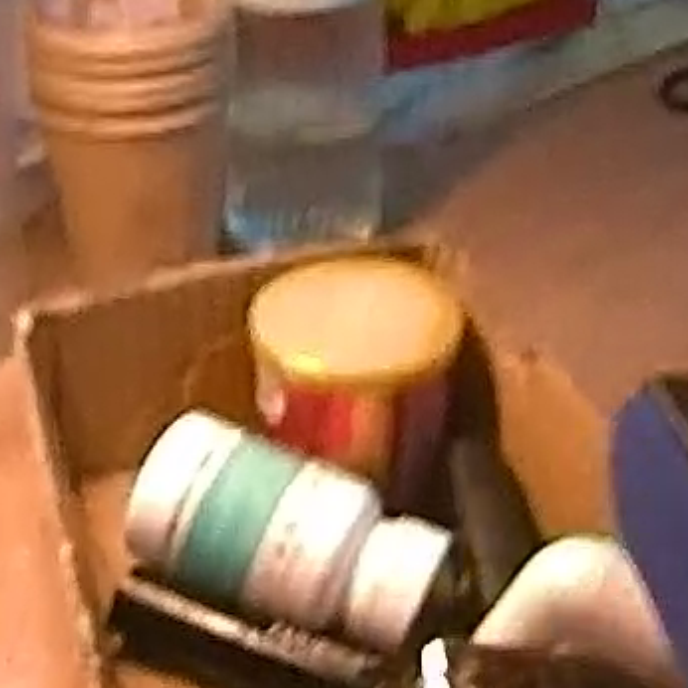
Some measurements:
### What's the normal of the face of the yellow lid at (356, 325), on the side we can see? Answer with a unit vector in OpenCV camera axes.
x=0.05, y=-0.77, z=-0.64

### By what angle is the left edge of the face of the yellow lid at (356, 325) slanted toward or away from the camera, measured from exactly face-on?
5 deg toward.

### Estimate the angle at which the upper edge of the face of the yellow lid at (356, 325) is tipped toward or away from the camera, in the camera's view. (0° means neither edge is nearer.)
51 deg away.

